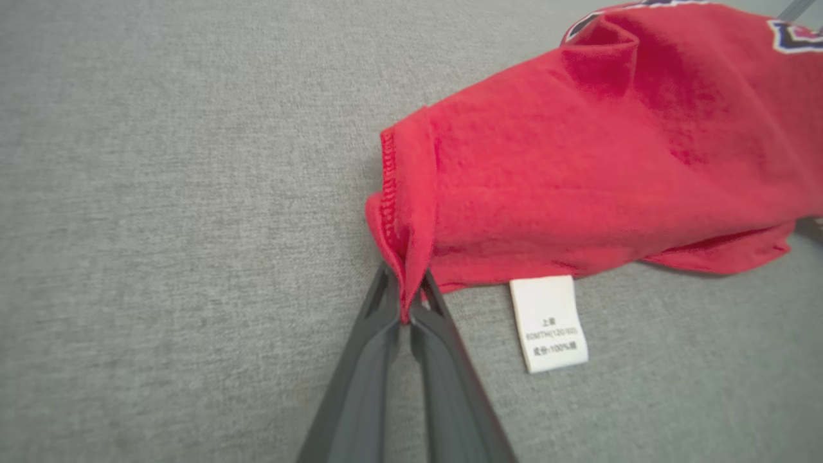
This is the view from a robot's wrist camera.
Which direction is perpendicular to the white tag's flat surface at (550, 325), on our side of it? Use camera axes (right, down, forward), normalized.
x=0.23, y=-0.39, z=-0.89

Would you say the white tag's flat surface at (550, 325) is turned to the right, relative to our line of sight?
Yes.

